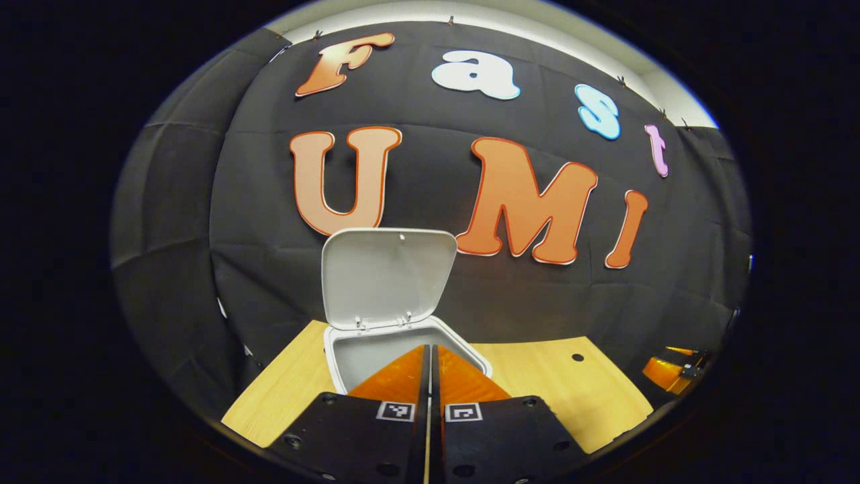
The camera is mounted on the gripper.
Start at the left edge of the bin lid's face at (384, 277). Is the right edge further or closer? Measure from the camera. Further
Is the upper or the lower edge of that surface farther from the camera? Lower
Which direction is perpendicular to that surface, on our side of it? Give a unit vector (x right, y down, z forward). [0.45, 0.42, -0.79]
